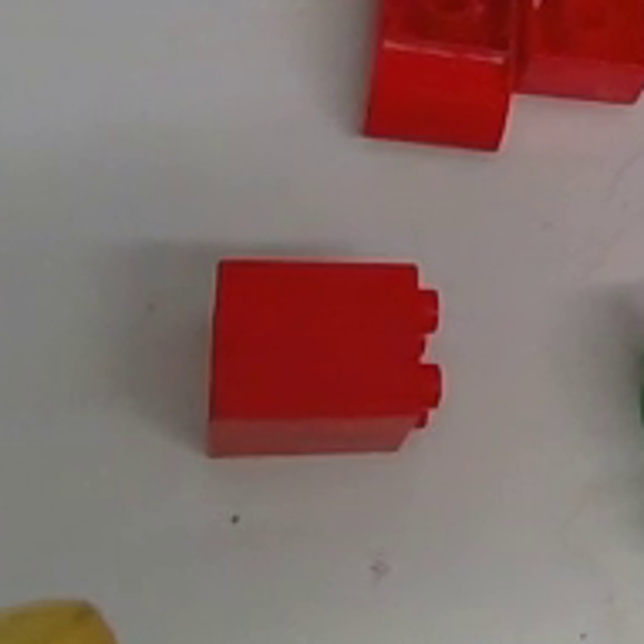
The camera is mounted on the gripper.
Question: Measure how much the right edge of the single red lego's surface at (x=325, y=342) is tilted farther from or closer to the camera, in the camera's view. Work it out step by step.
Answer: Normal (right, down, forward): (0.08, -0.27, -0.96)
Result: 5 degrees farther from the camera.

